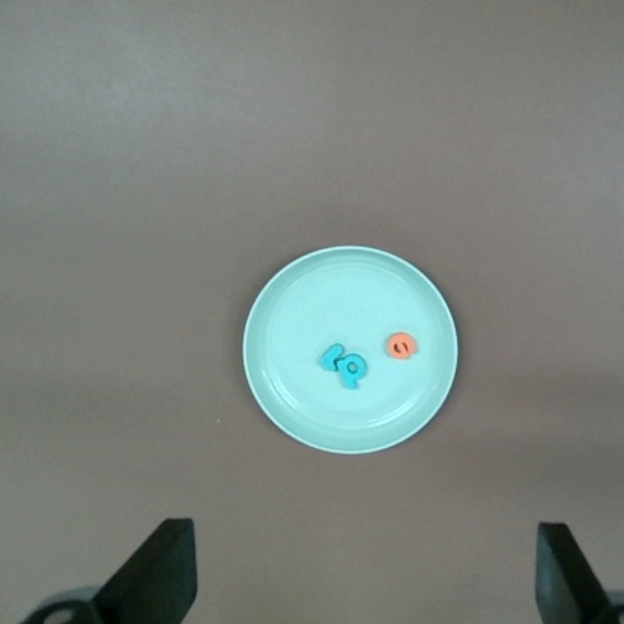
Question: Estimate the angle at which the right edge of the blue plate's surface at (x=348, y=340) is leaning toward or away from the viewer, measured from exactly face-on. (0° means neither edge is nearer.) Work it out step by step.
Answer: Normal (right, down, forward): x=-0.12, y=0.16, z=-0.98
Result: 4 degrees toward the viewer

